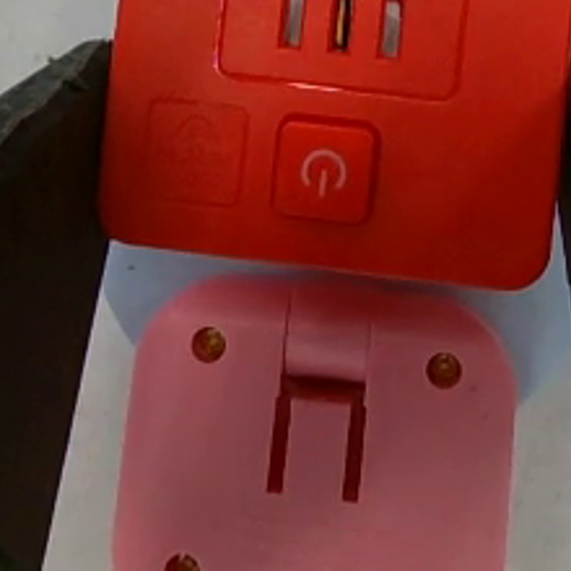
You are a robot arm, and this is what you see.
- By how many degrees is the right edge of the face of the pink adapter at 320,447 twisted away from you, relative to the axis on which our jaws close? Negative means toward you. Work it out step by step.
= Normal (right, down, forward): [-0.11, 0.11, -0.99]
Line between the fingertips: [1.00, 0.02, -0.09]
Result: -1
